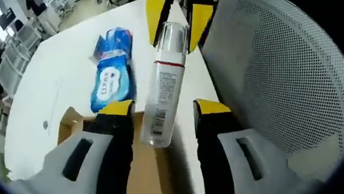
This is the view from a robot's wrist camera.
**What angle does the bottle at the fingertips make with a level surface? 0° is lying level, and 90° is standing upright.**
25 deg

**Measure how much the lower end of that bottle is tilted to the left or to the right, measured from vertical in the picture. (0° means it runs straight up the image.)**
Left by 8 deg

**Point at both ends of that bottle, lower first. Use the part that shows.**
(156, 147) and (173, 22)

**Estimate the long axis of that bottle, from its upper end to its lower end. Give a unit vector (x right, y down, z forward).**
x=-0.13, y=0.99, z=0.07

